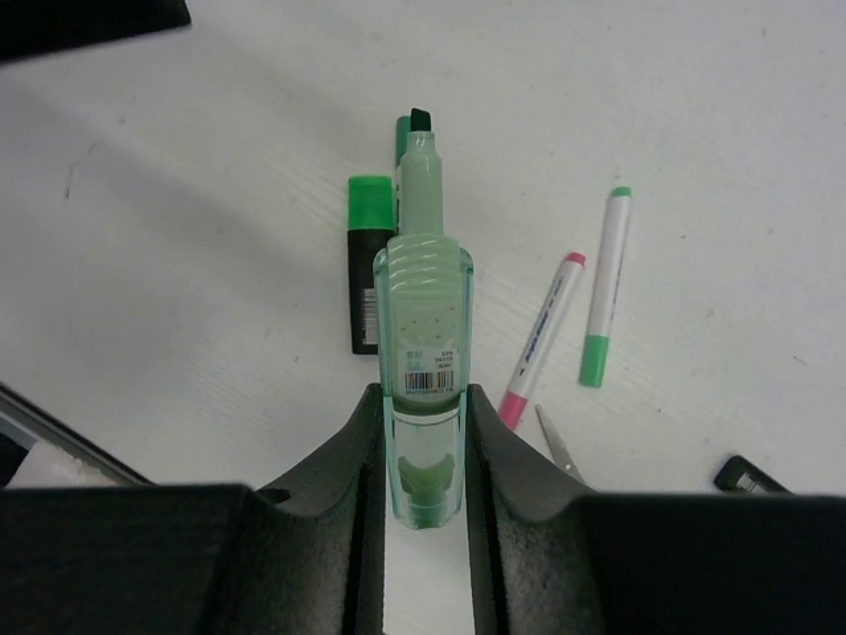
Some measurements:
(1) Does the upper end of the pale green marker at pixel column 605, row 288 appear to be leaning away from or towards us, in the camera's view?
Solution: Away from us.
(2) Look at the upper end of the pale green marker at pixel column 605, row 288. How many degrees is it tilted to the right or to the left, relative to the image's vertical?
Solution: 9 degrees to the right.
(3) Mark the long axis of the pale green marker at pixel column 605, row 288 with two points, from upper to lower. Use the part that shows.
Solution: column 622, row 186 and column 589, row 386
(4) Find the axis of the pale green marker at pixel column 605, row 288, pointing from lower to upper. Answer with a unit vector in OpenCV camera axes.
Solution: (0.19, -0.98, 0.09)
